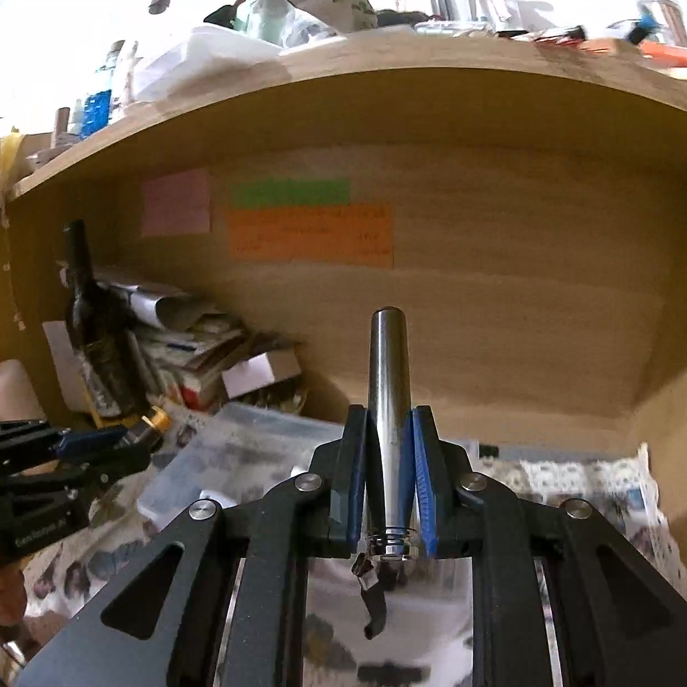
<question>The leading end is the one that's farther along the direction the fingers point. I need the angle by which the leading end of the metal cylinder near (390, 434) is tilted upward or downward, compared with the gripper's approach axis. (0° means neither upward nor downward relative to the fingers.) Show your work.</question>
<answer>Ends: upper (387, 307); lower (393, 560)
Axis, lower to upper (right, down, forward): [0.07, -0.74, 0.66]
Fingers: [0.12, -0.28, 0.95]
Result: up by 32 degrees</answer>
